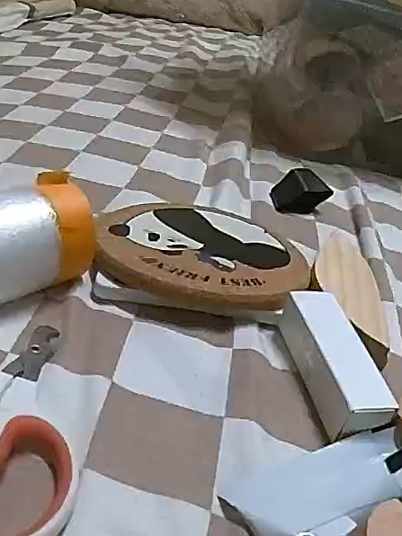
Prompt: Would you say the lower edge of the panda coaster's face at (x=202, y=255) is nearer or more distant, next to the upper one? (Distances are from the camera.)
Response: nearer

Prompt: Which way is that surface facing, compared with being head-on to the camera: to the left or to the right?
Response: right

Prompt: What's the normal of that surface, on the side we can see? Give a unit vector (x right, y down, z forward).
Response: [0.22, -0.87, -0.44]

